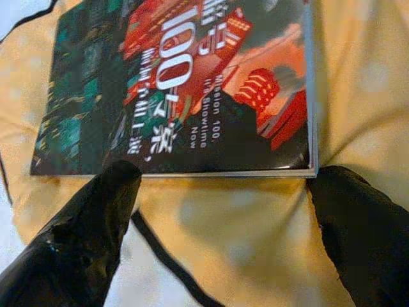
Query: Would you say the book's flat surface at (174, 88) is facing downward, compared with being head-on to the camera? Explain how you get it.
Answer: Normal (right, down, forward): x=-0.55, y=-0.16, z=-0.82
Result: no
